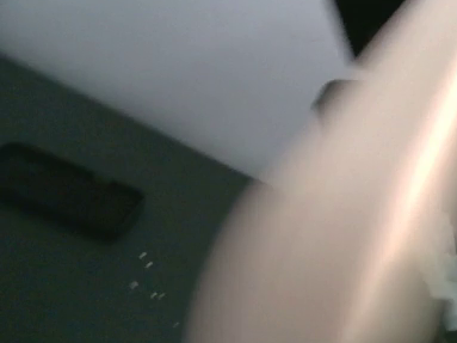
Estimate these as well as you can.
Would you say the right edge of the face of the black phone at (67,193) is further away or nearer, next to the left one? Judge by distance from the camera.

further away

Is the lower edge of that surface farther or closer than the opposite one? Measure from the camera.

closer

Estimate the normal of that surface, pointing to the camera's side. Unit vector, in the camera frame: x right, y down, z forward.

[0.31, -0.77, -0.56]

